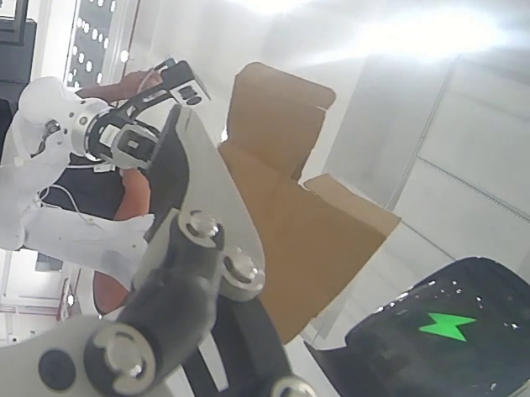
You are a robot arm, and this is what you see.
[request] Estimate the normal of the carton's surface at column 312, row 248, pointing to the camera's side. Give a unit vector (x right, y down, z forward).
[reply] [-0.29, -0.17, -0.94]
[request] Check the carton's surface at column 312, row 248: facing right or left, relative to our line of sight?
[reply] Left
